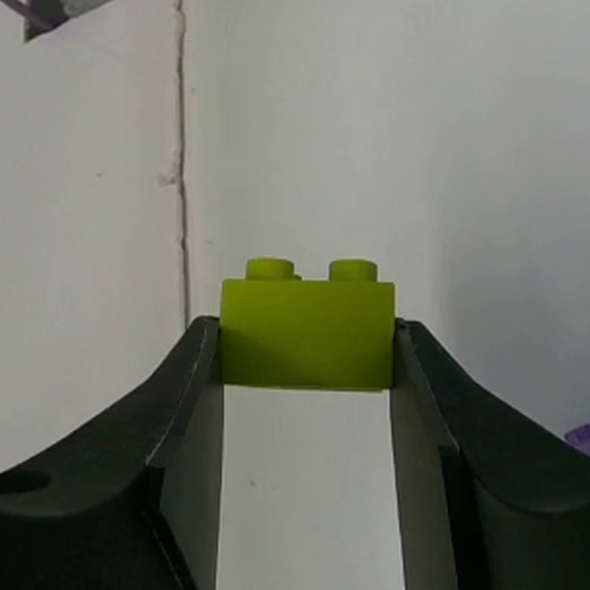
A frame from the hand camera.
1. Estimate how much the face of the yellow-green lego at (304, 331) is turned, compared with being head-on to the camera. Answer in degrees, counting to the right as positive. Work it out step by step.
Normal (right, down, forward): [-0.11, -0.06, -0.99]
Result: -5
